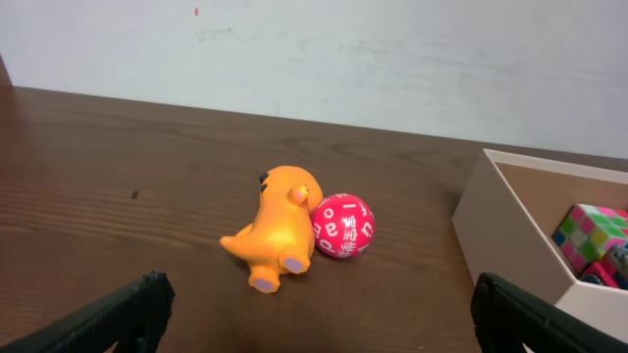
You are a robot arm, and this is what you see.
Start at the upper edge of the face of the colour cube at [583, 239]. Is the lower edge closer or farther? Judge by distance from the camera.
closer
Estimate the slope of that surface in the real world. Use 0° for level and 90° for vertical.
89 degrees
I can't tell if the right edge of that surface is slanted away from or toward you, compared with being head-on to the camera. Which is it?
toward me
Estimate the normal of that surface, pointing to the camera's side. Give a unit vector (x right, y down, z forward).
[-0.98, -0.18, 0.05]
